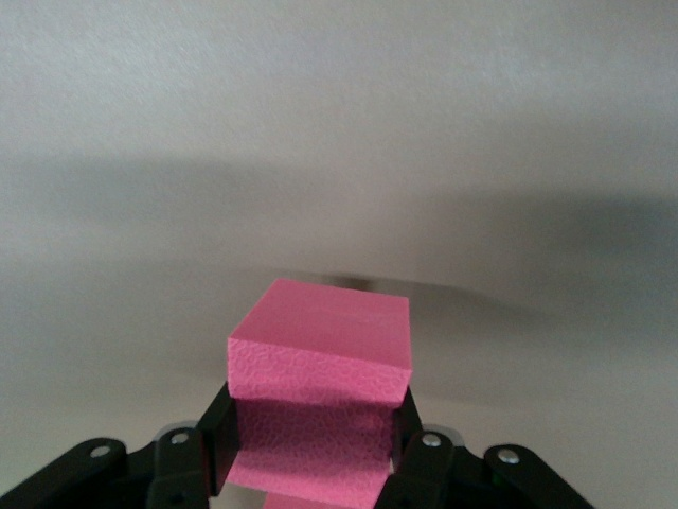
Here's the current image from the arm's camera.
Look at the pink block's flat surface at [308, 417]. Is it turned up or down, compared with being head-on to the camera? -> Down.
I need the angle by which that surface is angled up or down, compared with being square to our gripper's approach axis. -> 13 degrees down.
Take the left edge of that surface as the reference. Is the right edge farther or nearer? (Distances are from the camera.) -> Nearer.
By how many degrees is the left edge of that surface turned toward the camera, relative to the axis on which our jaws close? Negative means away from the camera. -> -6
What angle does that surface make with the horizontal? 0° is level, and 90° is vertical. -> 3 degrees.
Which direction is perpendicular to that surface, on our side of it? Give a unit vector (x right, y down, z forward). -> x=-0.11, y=0.30, z=-0.95
